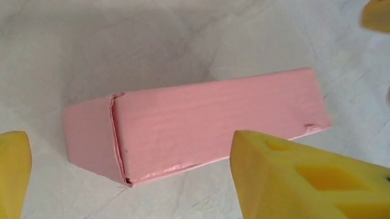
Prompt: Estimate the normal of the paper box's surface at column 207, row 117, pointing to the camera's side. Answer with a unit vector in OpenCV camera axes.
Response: x=0.58, y=-0.08, z=-0.81

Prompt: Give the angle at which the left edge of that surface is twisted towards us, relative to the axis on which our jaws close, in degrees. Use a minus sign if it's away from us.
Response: 24

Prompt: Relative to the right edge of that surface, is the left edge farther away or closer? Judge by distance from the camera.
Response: closer

